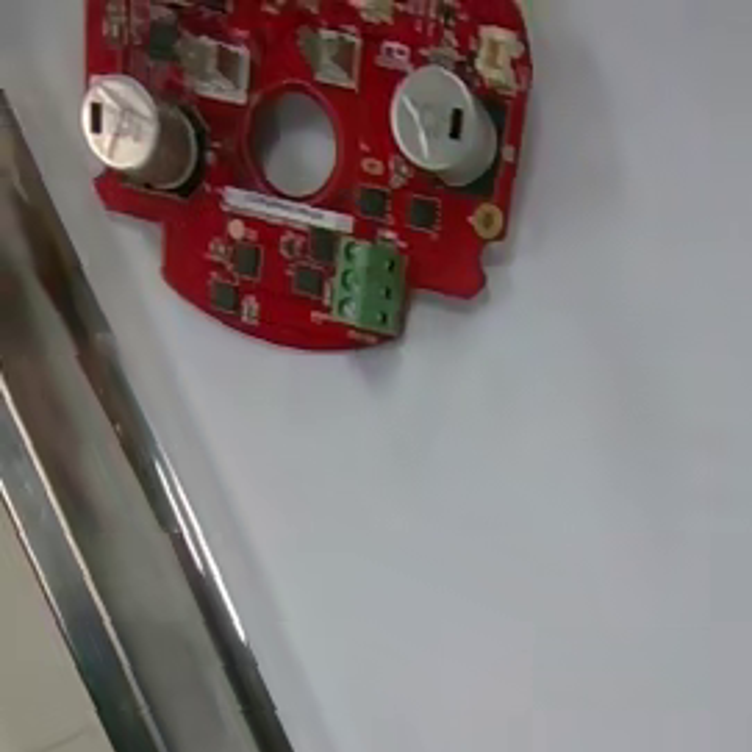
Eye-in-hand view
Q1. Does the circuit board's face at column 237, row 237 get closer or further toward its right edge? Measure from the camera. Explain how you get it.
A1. Normal (right, down, forward): [-0.37, -0.03, -0.93]
Result: Closer.

